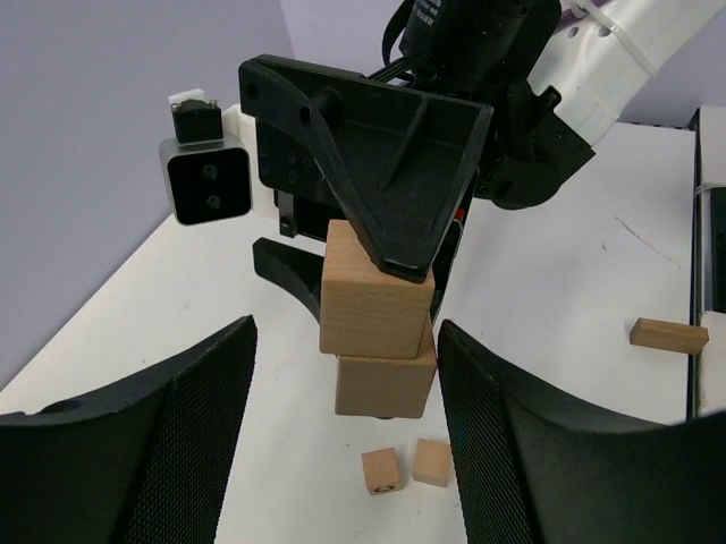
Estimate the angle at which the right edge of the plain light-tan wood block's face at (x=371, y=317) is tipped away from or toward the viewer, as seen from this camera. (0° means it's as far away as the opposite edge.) 2° toward the viewer
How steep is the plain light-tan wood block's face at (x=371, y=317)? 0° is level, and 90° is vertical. 74°
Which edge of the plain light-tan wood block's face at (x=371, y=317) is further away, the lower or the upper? the lower edge
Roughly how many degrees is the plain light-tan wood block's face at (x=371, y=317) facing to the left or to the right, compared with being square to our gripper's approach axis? 2° to the left
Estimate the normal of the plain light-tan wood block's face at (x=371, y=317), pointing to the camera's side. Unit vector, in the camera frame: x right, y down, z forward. [-0.04, 0.57, -0.82]
